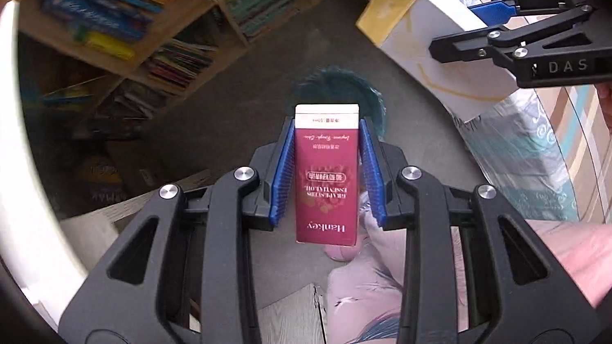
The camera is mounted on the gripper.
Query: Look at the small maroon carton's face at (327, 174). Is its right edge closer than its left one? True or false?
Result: true
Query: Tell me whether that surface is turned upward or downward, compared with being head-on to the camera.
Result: downward
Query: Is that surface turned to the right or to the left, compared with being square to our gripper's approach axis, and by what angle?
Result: to the left by 12 degrees
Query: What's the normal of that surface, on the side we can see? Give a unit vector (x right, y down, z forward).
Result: (-0.26, 0.13, -0.96)
